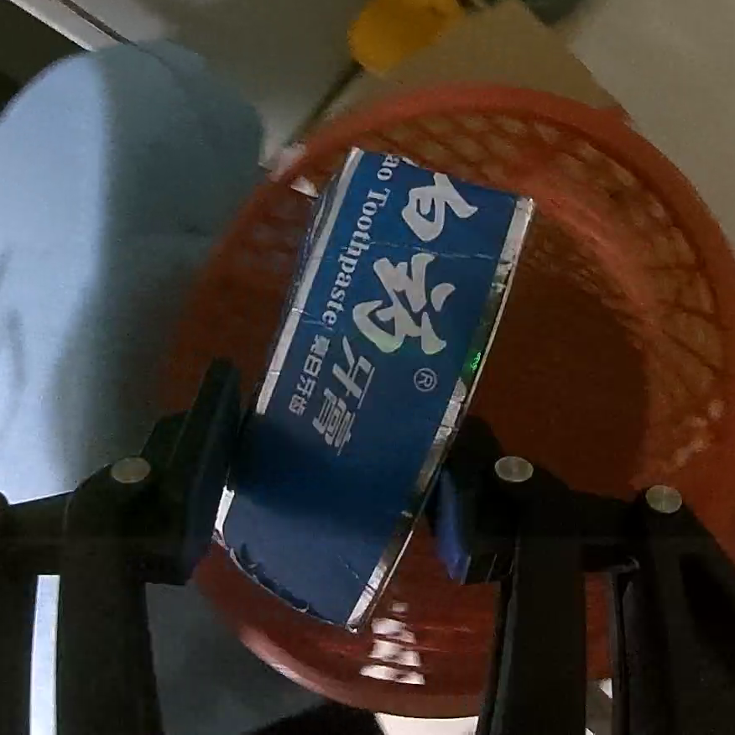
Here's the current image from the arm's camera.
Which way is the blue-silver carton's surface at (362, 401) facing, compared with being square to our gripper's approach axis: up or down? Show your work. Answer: Normal (right, down, forward): (-0.23, 0.06, -0.97)
Fingers: (-0.10, -0.50, 0.86)
Result: up
